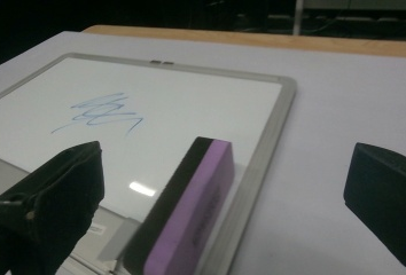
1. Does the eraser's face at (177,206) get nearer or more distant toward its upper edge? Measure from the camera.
More distant.
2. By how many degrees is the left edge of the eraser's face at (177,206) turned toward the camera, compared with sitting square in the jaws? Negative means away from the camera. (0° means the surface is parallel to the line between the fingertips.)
-7
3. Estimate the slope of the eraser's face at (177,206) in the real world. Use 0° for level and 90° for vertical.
1°.
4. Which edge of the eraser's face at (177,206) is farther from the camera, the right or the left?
Left.
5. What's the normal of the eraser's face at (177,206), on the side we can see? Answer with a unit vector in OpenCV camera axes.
[-0.09, -0.69, -0.72]
